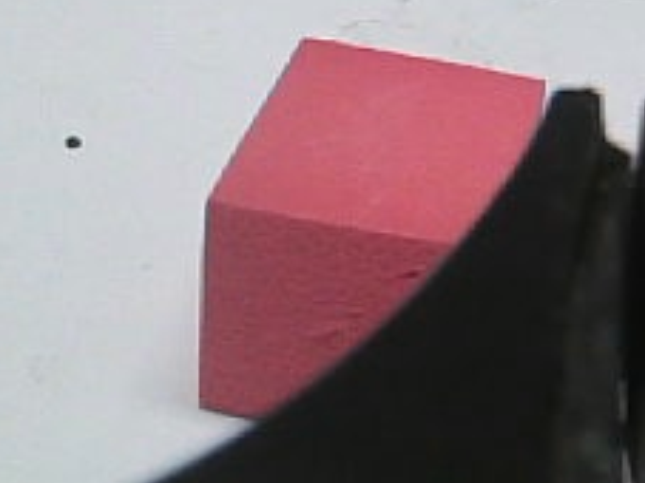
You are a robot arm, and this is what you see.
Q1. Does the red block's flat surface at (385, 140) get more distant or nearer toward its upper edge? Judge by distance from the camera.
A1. More distant

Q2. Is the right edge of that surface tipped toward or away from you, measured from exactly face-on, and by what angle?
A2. Away by 5 degrees

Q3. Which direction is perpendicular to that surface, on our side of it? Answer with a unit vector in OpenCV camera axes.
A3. (0.02, -0.75, -0.66)

